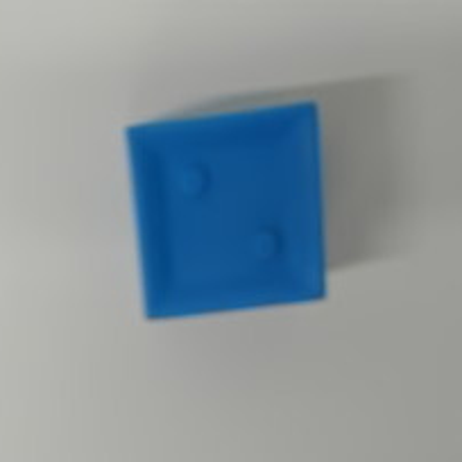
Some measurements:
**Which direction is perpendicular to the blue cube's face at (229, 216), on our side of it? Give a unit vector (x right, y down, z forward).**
[0.08, -0.01, -1.00]

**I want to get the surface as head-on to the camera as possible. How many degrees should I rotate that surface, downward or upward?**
turn it downward by 1 deg

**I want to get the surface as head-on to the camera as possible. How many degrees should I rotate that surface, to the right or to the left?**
turn it to the left by 4 deg

